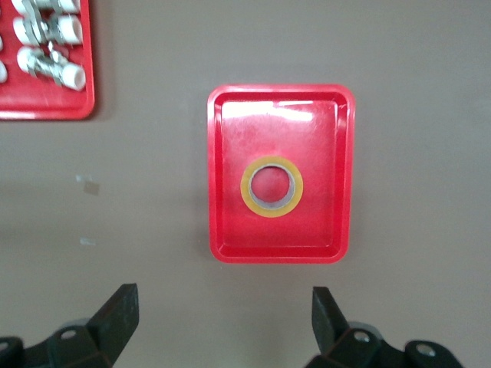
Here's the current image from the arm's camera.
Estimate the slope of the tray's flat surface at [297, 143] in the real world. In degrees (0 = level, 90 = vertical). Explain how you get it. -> Normal (right, down, forward): (-0.04, 0.13, -0.99)
Up: (-0.03, 0.14, -0.99)
Result: 1 deg
